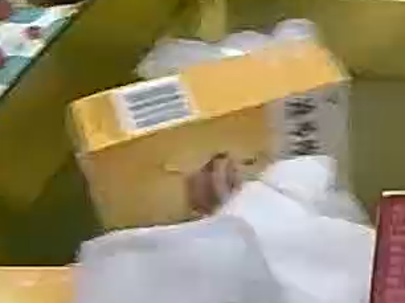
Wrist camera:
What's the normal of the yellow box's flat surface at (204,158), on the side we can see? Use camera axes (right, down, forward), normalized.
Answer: x=0.26, y=0.48, z=-0.84
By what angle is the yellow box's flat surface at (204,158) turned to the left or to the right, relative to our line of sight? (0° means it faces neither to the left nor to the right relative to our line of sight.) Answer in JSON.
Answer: {"direction": "right", "degrees": 17}
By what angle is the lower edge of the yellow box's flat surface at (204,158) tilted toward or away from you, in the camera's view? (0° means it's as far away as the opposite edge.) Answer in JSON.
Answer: {"direction": "away", "degrees": 30}
